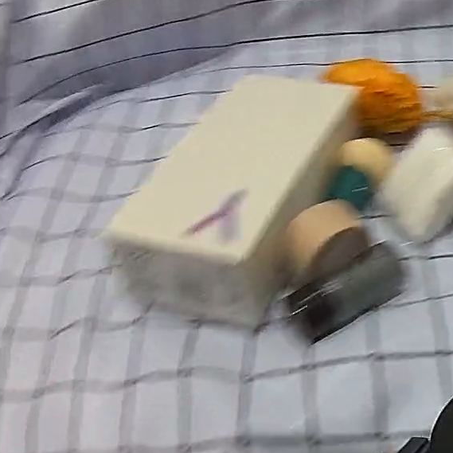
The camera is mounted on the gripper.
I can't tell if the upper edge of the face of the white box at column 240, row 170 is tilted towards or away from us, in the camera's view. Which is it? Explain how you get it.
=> Normal (right, down, forward): x=-0.17, y=-0.75, z=-0.64
Result: away from us
